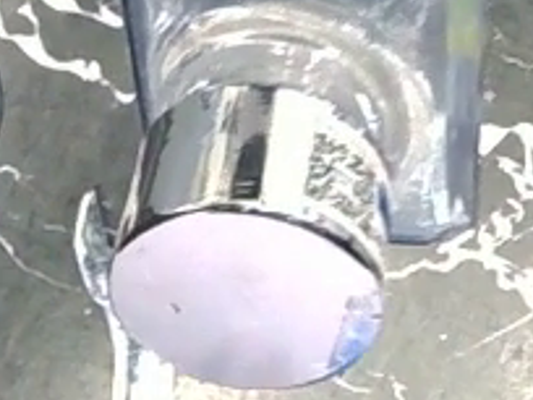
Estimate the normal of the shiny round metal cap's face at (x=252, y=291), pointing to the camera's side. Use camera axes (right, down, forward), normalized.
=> x=-0.12, y=0.69, z=-0.71
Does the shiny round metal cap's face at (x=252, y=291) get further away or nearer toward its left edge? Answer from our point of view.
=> further away
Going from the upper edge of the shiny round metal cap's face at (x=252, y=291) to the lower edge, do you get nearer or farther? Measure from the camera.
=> farther
